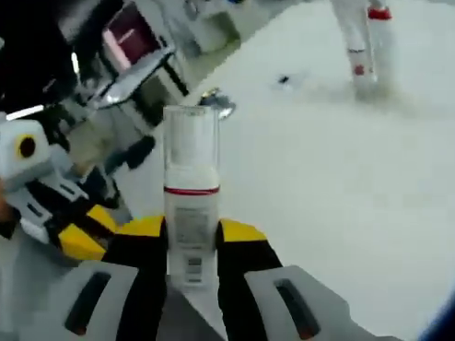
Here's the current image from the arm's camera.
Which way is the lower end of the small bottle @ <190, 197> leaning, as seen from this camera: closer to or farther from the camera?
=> Farther from the camera
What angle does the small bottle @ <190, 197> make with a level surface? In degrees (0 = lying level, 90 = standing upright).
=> 46 deg
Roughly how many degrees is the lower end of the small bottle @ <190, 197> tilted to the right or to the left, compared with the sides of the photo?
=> 0 deg
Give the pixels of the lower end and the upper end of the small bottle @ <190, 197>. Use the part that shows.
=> <191, 287> and <190, 105>
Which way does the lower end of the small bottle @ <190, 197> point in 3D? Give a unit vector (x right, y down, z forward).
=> x=-0.03, y=0.97, z=0.24
